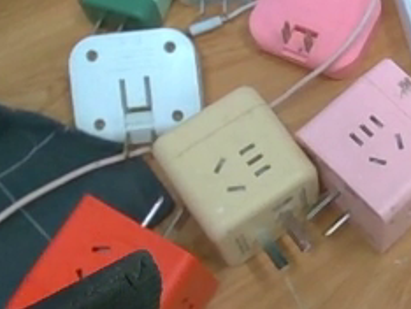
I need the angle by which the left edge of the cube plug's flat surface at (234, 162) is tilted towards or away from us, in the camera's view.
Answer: Away by 9 degrees
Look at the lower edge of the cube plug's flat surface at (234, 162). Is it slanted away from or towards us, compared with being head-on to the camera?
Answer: Towards
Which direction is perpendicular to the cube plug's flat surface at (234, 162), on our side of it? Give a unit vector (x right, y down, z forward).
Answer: (-0.18, -0.38, -0.91)
